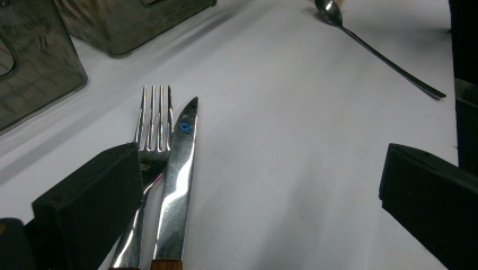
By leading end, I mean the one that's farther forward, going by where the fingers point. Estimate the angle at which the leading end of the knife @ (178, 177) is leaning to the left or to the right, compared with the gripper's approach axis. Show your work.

Ends: upper (190, 96); lower (166, 269)
Axis, lower to upper (right, down, forward): [-0.03, -0.78, 0.62]
Fingers: [0.00, -0.30, 0.95]
Result: 2° left

